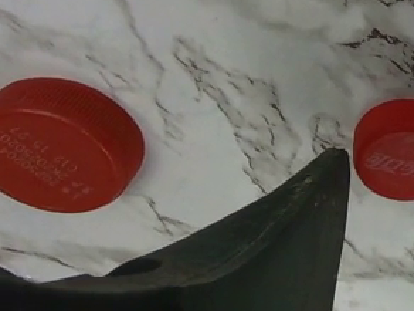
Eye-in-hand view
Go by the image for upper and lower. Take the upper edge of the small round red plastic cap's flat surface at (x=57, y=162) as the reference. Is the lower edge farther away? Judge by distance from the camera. Yep.
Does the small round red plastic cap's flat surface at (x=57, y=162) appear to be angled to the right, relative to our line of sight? Nope.
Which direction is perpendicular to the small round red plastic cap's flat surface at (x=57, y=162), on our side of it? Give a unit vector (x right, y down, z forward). [-0.29, 0.60, -0.75]
